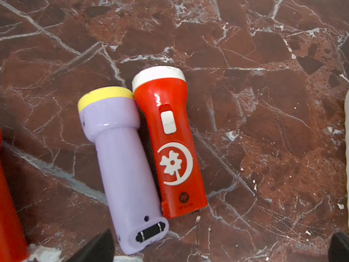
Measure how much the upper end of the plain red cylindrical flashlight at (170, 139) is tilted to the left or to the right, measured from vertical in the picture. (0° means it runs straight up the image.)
left by 13°
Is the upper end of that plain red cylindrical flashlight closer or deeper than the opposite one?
deeper
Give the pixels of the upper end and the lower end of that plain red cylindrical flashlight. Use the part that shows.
(154, 66) and (187, 213)
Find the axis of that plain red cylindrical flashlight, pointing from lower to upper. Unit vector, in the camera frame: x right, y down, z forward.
[-0.24, -0.96, 0.17]
